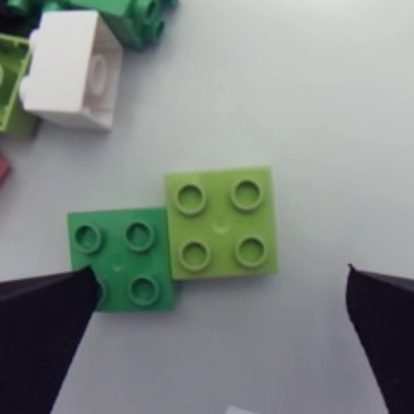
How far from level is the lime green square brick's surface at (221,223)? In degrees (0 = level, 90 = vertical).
1°
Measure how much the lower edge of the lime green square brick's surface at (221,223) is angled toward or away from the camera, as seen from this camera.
away by 3°
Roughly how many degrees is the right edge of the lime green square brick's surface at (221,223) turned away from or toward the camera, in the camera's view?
toward by 3°
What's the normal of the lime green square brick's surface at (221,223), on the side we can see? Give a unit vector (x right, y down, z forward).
x=-0.09, y=0.02, z=-1.00
